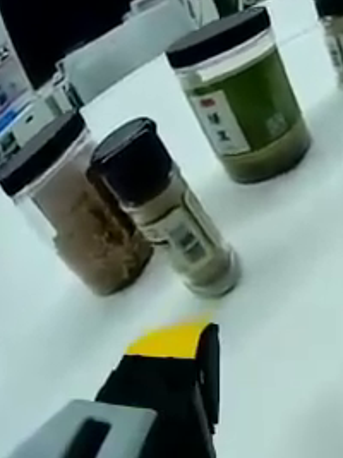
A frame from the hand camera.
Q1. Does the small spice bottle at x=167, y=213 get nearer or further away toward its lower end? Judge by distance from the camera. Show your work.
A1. Ends: lower x=228, y=290; upper x=114, y=131
Axis, upper to lower (right, down, forward): x=0.54, y=0.68, z=0.50
Result: Further away.

